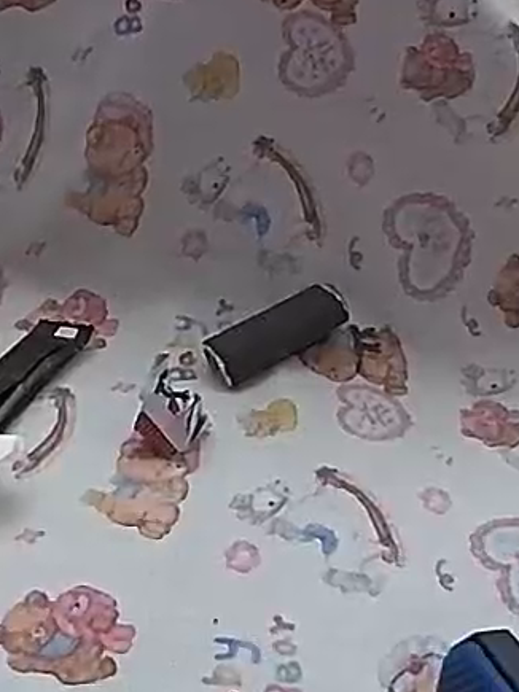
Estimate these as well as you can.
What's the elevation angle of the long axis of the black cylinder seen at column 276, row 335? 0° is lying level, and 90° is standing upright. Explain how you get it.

Ends: right column 343, row 301; left column 208, row 369
Axis, left to right (right, down, forward): (0.82, -0.41, 0.40)
Up: (0.12, -0.81, -0.58)
Result: 12 degrees.

